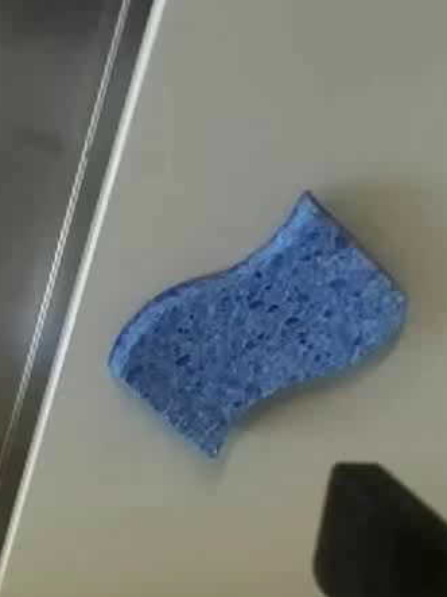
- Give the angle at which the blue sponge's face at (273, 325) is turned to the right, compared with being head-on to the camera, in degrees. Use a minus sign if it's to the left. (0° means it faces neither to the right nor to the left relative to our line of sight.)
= 15
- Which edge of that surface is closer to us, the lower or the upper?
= Upper
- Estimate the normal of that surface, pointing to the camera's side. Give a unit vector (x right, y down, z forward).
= [0.21, 0.29, -0.93]
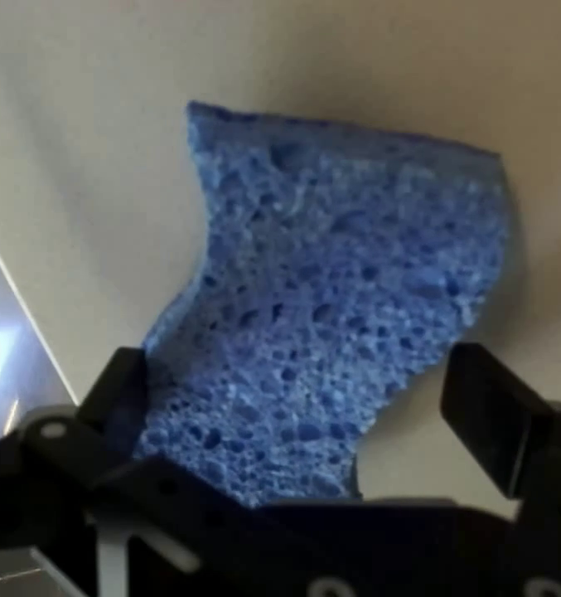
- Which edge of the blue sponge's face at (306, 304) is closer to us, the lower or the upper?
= Upper
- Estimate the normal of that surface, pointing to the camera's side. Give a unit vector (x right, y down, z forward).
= [0.11, 0.46, -0.88]
